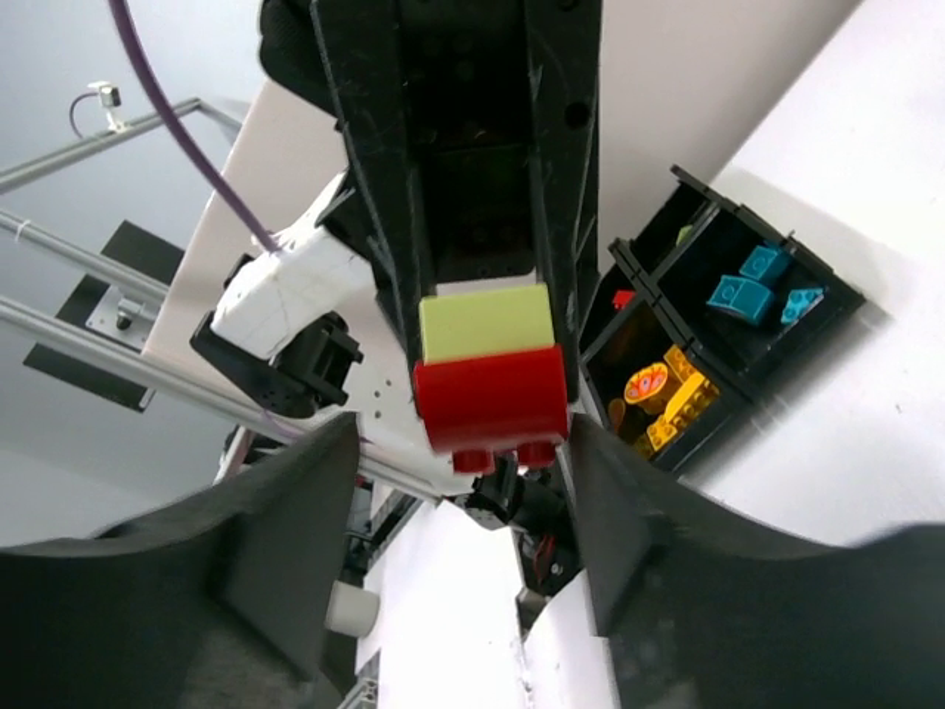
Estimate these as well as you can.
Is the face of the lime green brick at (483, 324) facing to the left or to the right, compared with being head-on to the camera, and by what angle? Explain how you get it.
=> Normal (right, down, forward): (-0.12, -0.23, -0.97)
Result: 6° left
